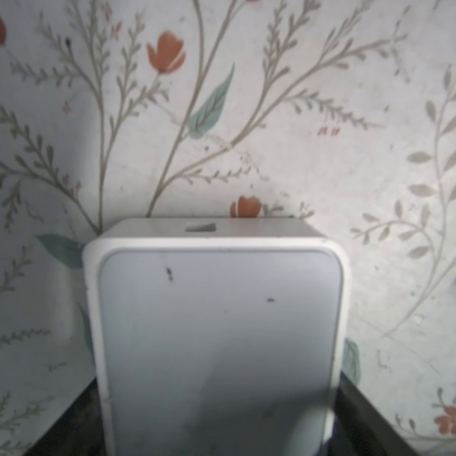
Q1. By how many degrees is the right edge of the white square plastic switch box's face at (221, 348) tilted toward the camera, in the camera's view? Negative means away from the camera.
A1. -2

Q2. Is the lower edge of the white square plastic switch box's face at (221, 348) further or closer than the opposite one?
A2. Further.

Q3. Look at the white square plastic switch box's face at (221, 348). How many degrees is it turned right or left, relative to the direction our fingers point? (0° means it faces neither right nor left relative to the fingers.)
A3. 1° right.

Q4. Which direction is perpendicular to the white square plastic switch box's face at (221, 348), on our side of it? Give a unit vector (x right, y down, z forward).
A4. (0.06, 0.26, -0.96)

